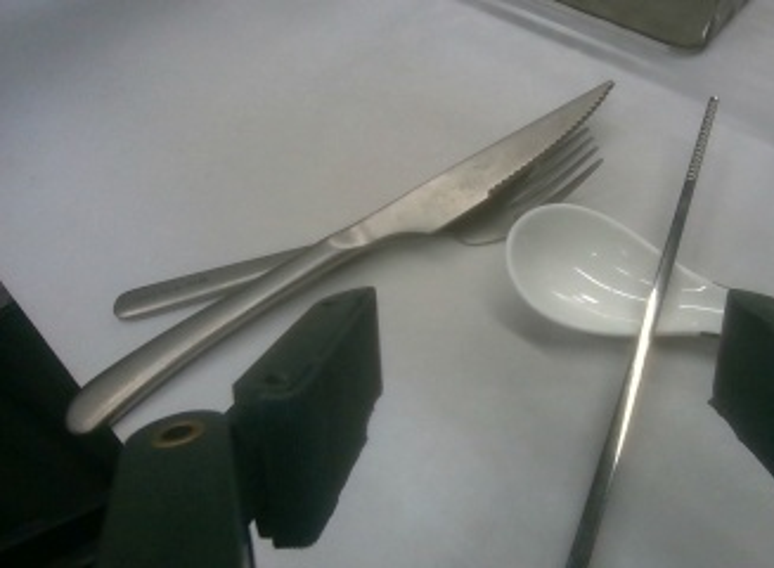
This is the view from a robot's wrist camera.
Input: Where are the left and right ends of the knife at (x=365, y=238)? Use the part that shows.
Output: (x=55, y=412) and (x=618, y=97)
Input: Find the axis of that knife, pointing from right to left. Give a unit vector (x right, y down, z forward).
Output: [-0.86, 0.51, 0.06]
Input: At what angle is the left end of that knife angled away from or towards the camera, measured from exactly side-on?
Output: 4 degrees away from the camera
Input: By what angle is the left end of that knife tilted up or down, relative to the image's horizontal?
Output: 29 degrees down
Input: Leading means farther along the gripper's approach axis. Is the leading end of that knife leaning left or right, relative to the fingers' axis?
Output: right
